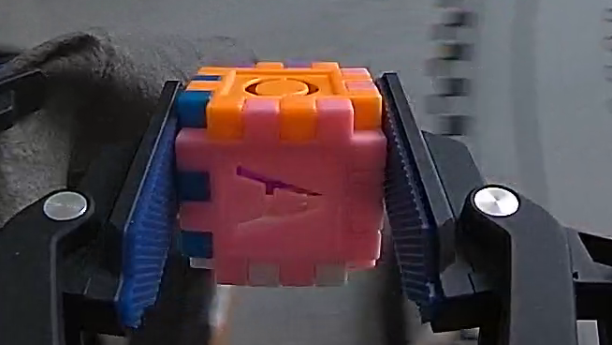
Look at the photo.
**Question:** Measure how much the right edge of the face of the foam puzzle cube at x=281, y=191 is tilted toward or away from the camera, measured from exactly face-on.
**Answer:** toward by 6°

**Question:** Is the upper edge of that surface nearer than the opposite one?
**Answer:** yes

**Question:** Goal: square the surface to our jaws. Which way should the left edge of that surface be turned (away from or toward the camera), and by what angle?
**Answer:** turn it toward the camera by 6°

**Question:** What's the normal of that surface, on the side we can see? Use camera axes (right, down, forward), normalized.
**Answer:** [-0.06, 0.36, -0.93]

